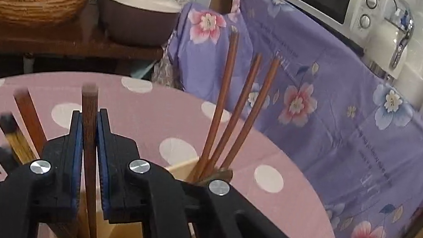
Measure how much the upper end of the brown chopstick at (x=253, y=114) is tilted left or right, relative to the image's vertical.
Right by 26 degrees

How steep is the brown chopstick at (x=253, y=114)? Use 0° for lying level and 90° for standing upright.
62 degrees

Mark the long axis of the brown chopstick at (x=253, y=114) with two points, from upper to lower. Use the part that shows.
(x=277, y=57) and (x=223, y=168)

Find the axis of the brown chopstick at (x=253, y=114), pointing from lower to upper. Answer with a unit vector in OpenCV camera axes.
x=0.46, y=-0.88, z=-0.09

